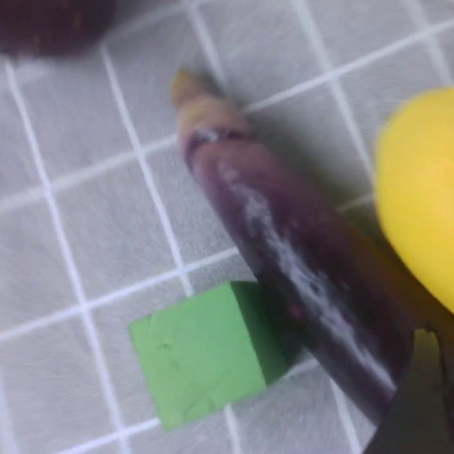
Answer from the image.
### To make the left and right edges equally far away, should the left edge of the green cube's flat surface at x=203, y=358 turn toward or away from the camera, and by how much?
Turn it 19 degrees toward the camera.

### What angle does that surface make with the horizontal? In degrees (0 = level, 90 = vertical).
3 degrees.

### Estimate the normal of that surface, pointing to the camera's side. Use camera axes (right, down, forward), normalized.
[-0.30, -0.18, -0.94]

